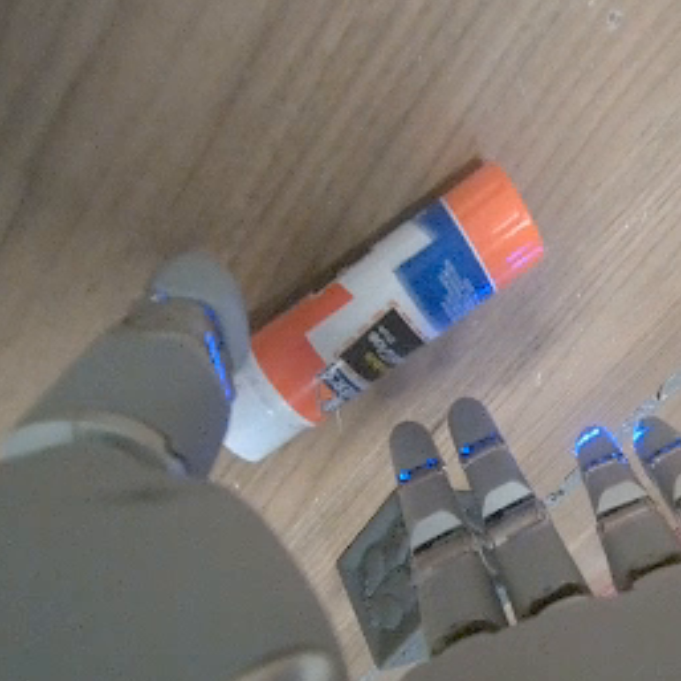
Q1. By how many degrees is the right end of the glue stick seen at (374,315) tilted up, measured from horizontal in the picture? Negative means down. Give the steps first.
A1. Ends: right (521,198); left (220,439)
Result: 39

